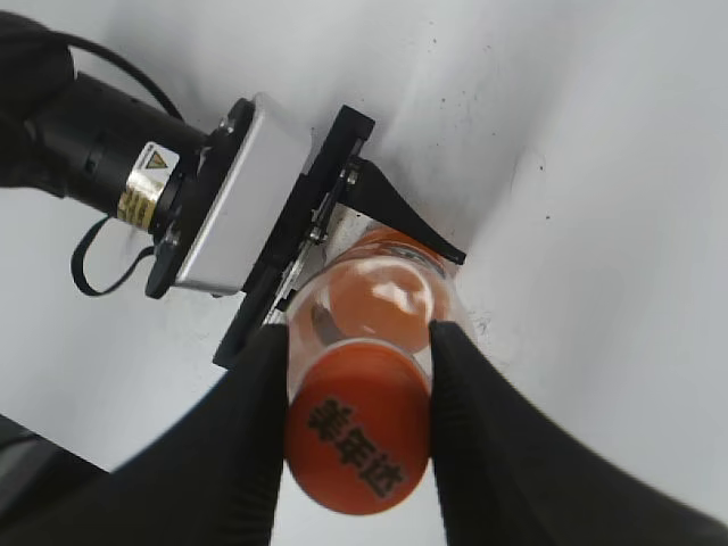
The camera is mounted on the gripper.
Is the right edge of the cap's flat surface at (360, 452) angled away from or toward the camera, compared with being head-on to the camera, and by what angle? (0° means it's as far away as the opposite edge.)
Away from the camera by 3 degrees
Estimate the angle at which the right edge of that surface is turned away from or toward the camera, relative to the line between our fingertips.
Away from the camera by 1 degree
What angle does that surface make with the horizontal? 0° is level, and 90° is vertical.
14 degrees
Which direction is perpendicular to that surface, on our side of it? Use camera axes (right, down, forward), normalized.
x=0.05, y=-0.02, z=-1.00
